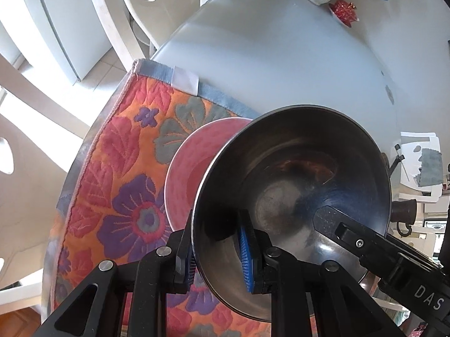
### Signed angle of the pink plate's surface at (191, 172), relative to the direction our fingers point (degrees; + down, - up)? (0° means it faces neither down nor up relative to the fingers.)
-20

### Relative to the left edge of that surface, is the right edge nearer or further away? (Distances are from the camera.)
further away

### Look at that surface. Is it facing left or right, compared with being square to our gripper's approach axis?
right

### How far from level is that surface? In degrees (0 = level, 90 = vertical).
3 degrees

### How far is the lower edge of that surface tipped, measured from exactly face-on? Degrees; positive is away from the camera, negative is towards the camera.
-3

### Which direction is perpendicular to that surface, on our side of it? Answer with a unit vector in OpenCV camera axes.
x=0.38, y=-0.07, z=-0.92

